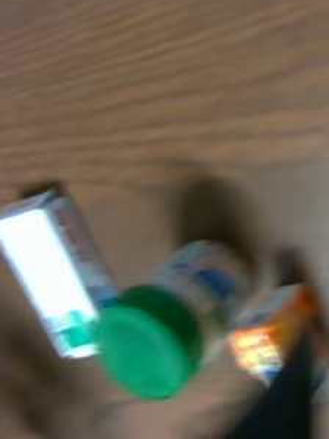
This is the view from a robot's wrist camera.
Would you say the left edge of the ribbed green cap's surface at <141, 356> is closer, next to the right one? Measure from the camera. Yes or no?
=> No.
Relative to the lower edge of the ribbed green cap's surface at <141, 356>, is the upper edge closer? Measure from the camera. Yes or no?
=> Yes.
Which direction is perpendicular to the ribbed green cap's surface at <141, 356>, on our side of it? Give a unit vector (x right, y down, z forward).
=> [-0.58, 0.38, -0.72]
